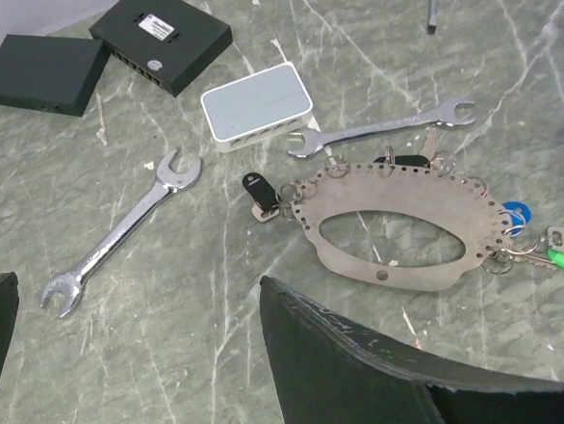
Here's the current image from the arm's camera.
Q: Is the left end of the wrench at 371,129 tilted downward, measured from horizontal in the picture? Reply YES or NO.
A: YES
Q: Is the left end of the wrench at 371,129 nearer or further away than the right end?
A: Nearer.
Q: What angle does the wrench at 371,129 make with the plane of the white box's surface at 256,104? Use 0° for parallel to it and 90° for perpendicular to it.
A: 0 deg.
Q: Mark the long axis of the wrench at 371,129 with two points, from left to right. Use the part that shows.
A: 286,147 and 474,107
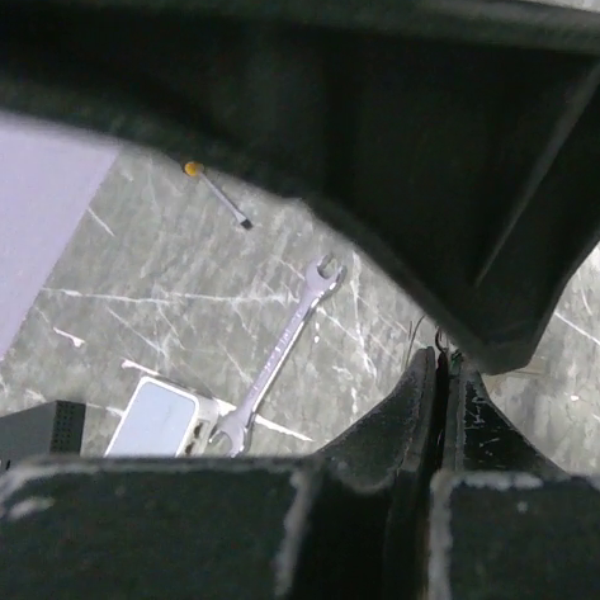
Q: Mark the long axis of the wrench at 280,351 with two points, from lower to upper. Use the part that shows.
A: 222,453 and 333,258
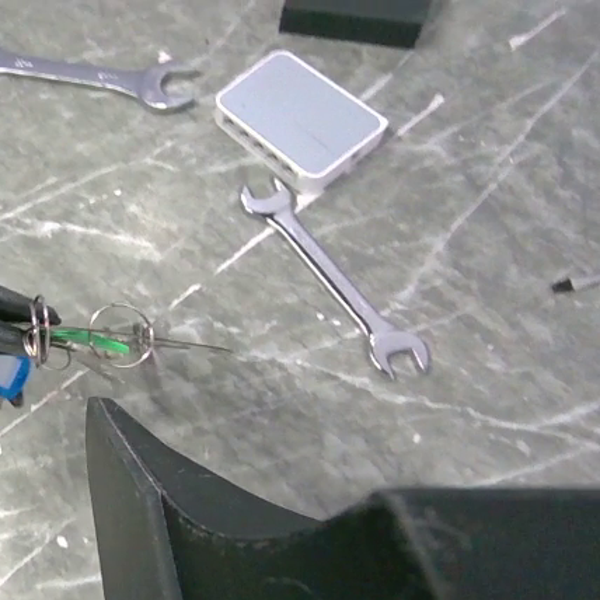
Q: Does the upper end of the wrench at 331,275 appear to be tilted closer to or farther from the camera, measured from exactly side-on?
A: Farther.
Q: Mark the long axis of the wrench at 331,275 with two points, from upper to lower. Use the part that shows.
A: 252,180 and 416,378
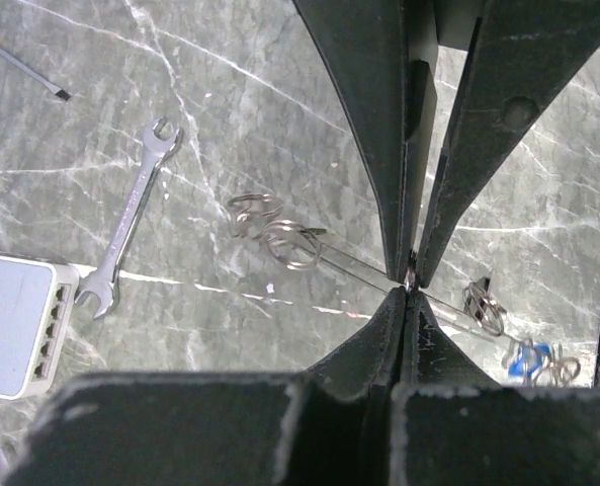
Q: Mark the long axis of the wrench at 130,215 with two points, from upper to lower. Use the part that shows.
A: 169,120 and 88,317
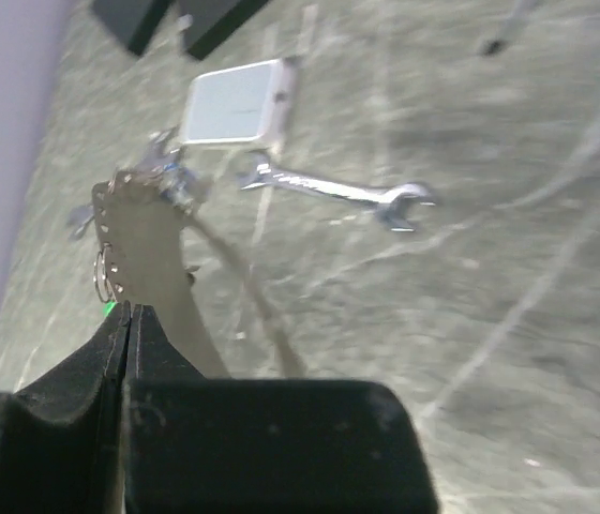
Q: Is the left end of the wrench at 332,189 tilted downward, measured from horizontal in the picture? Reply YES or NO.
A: NO
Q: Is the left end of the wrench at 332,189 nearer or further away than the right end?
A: Further away.
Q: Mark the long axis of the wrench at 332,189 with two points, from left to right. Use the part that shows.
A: 240,167 and 434,214
